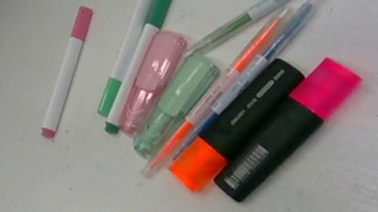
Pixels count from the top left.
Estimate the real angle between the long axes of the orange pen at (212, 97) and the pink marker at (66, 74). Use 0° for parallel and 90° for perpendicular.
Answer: 27 degrees
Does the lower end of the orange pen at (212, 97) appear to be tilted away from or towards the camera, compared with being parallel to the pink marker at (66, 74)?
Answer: Away
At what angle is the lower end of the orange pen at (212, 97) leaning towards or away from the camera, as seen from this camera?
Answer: 3 degrees towards
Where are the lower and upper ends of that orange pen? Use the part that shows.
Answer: (145, 175) and (288, 8)
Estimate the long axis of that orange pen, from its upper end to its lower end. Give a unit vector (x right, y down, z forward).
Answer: x=-0.63, y=0.78, z=-0.01
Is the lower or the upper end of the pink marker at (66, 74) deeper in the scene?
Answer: Upper
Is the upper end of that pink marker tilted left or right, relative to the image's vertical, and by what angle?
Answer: 17 degrees right
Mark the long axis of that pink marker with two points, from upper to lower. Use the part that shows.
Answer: (87, 7) and (46, 137)
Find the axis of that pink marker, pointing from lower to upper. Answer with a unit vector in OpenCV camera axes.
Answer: x=0.25, y=-0.94, z=0.24
